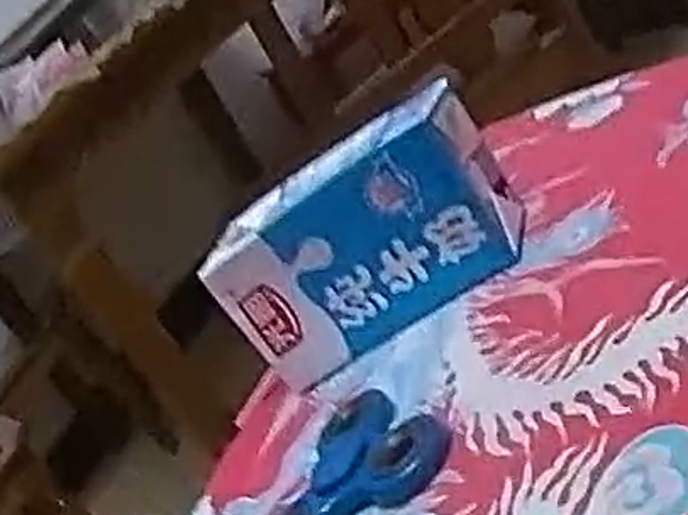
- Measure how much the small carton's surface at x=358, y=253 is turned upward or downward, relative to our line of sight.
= downward by 28 degrees
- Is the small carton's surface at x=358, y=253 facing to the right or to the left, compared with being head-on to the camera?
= to the left
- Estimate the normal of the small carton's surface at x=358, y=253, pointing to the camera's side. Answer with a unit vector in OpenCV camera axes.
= x=-0.22, y=0.47, z=-0.85
